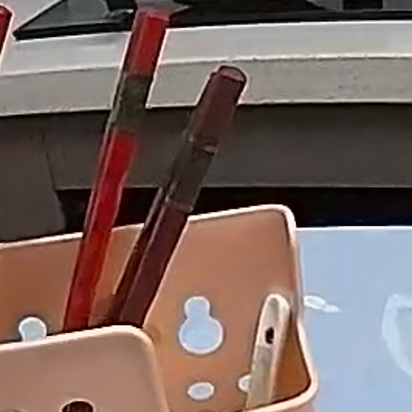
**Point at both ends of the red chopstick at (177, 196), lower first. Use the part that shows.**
(122, 326) and (234, 66)

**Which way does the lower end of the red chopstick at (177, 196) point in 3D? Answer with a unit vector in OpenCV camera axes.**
(-0.37, 0.82, 0.43)

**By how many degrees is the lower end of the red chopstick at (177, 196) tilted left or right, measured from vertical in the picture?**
23 degrees left.

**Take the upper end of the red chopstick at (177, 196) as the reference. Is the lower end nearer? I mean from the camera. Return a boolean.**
False

